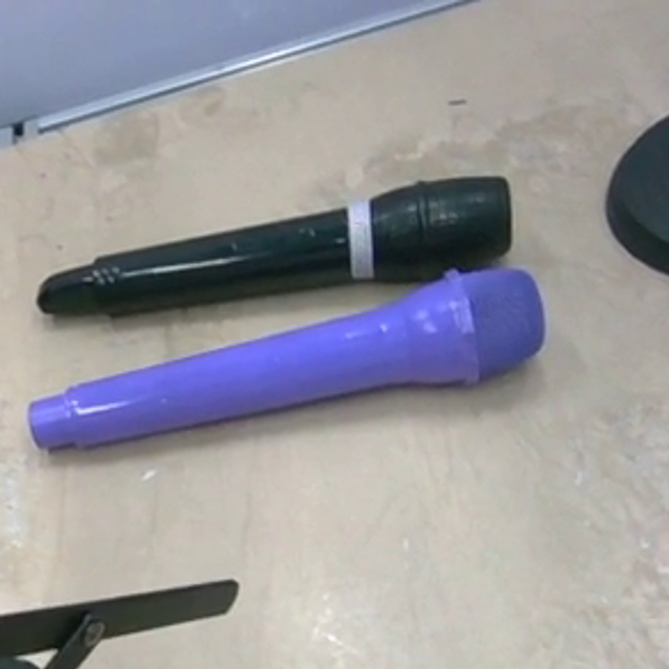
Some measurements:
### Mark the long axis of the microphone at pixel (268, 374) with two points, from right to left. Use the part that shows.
(542, 309) and (30, 430)

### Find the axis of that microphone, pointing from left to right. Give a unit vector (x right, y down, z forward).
x=0.98, y=-0.22, z=-0.01

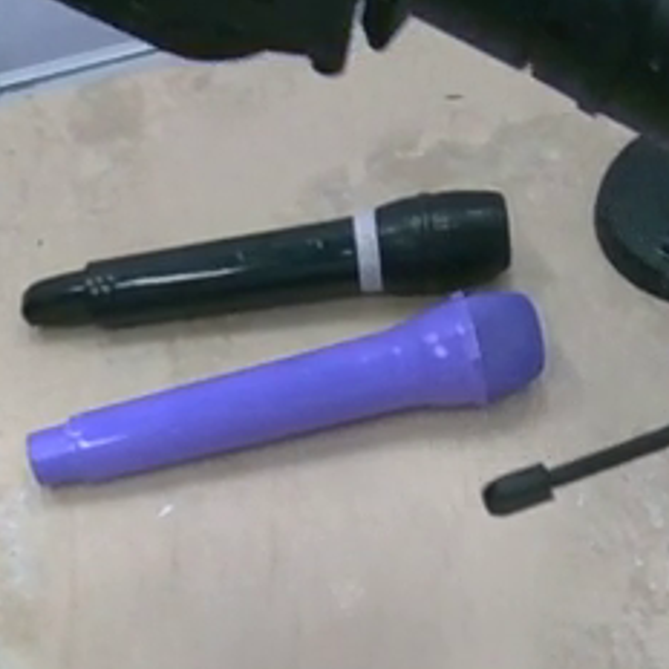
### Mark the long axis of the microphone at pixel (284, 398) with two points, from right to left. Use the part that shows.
(542, 334) and (30, 463)

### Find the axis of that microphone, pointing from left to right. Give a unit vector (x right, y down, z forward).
x=0.97, y=-0.24, z=-0.03

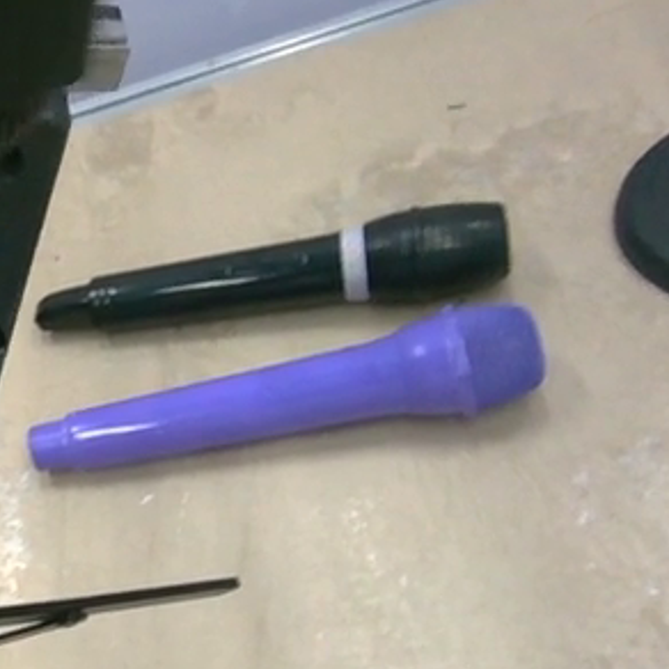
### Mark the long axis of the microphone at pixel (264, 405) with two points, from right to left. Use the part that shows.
(541, 347) and (30, 454)

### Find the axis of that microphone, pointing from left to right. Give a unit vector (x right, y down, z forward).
x=0.97, y=-0.22, z=-0.05

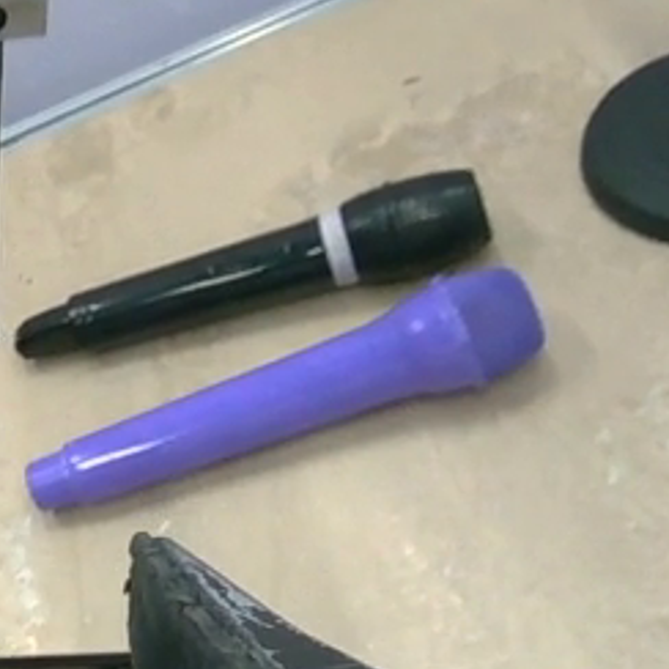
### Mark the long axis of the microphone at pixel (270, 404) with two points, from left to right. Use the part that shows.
(29, 491) and (536, 308)

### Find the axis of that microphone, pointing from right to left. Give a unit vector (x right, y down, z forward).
x=-0.93, y=0.36, z=0.07

